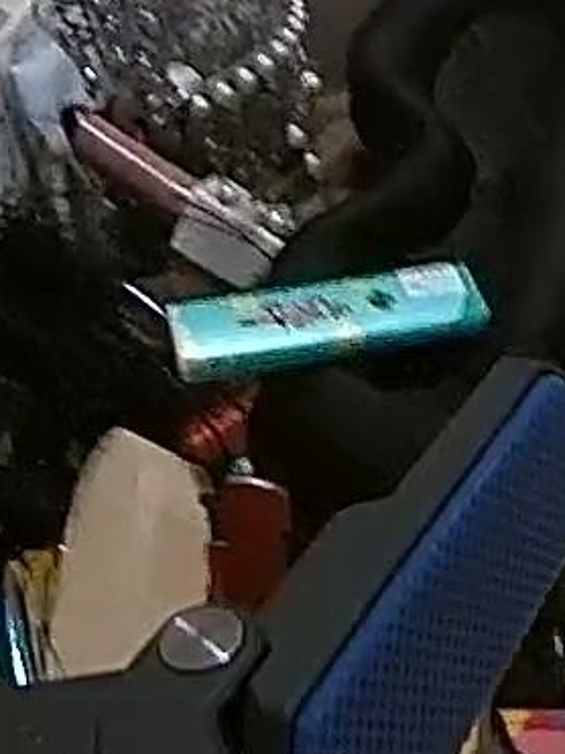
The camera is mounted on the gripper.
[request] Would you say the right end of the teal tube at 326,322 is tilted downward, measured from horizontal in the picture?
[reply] no
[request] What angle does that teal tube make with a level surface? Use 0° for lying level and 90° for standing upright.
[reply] 25 degrees
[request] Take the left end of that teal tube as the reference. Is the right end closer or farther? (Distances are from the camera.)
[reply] farther
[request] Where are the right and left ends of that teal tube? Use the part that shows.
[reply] 484,290 and 170,351
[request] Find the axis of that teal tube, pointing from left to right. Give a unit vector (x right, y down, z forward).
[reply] (0.97, -0.22, 0.11)
